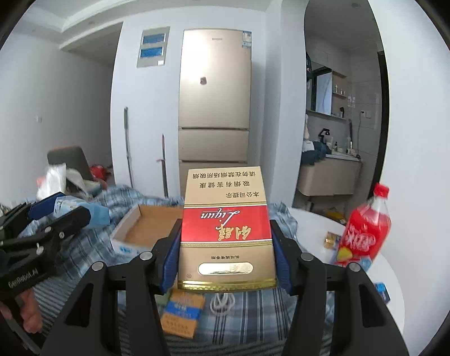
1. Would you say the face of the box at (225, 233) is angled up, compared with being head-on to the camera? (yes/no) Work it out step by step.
Normal (right, down, forward): [-0.04, -0.60, -0.80]
Result: yes
